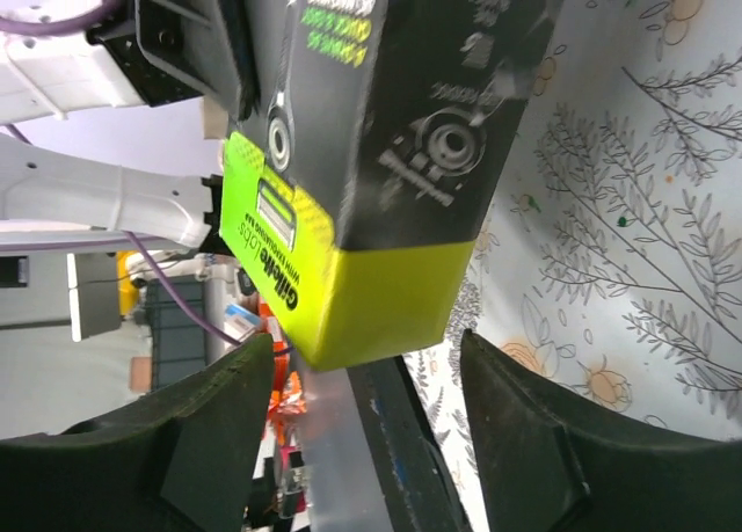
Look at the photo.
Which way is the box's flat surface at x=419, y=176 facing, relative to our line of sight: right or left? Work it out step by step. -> Normal (right, down, forward): (0.35, 0.50, -0.80)
Result: Right.
